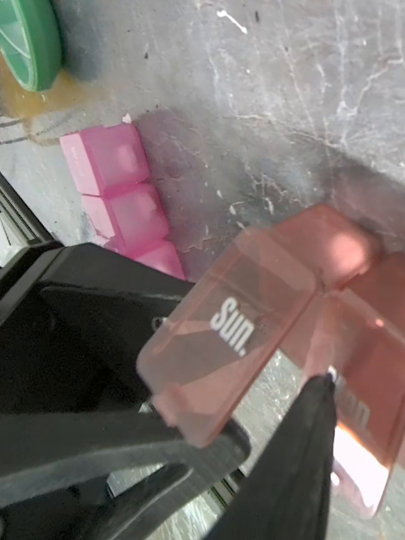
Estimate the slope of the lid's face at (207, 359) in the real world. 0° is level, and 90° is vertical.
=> 57°.
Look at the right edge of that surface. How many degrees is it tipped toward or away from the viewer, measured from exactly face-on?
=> Toward the viewer by 27°.
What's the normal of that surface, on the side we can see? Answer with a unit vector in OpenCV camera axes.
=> [-0.46, -0.28, -0.84]
